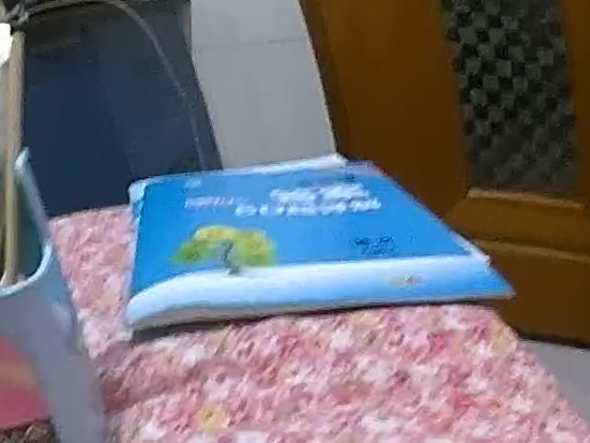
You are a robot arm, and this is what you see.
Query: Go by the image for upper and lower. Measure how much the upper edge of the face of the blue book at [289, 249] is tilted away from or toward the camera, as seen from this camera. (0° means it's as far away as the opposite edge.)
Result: away by 71 degrees
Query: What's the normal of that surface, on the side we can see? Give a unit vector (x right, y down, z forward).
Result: (-0.06, -0.96, -0.29)
